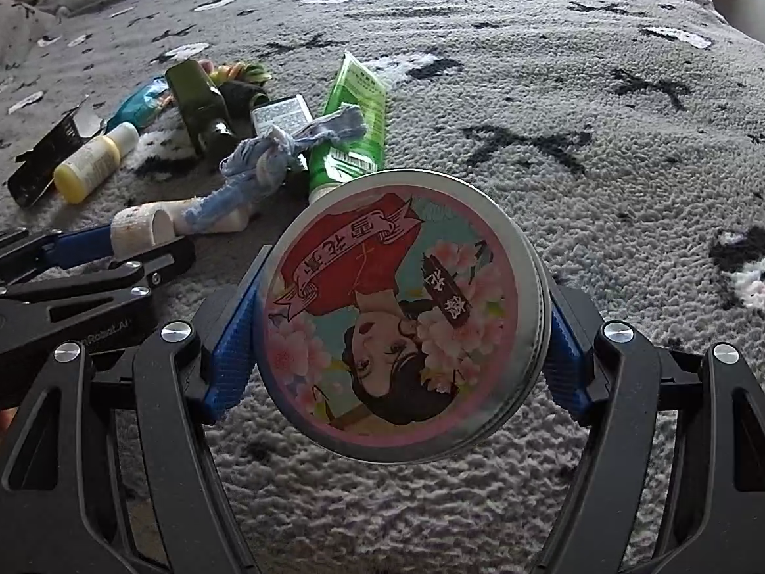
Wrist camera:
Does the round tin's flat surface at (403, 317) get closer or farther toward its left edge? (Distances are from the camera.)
farther
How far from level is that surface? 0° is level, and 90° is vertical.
24°
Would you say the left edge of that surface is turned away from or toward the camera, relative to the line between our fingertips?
away
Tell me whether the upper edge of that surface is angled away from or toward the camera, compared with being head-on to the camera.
away
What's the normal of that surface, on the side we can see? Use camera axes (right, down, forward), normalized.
(-0.34, -0.23, -0.91)
